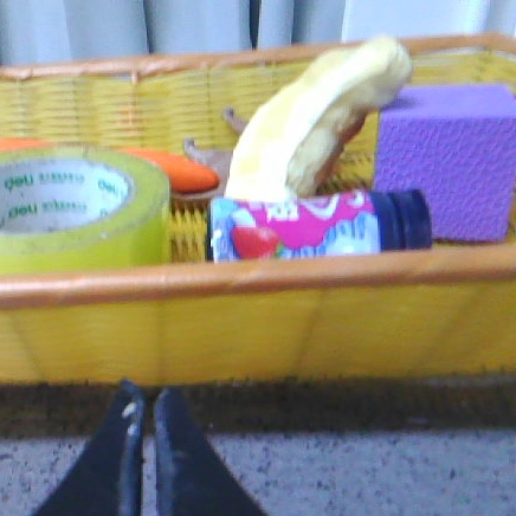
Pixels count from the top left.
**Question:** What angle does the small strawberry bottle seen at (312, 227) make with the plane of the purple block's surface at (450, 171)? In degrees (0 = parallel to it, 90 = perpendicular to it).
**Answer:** 14 deg

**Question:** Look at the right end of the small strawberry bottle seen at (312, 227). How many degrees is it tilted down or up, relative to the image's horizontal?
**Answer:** Up by 4 deg

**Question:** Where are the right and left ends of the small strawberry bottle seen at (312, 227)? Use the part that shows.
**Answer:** (430, 218) and (206, 235)

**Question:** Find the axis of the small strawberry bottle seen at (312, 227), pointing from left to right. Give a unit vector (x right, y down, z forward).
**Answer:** [1.00, -0.07, 0.05]

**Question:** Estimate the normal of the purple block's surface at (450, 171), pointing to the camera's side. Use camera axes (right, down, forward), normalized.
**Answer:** [-0.17, 0.46, -0.87]

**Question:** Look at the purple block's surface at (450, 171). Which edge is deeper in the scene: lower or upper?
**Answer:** Lower

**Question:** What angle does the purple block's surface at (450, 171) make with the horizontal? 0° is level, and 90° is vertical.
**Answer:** 87 deg

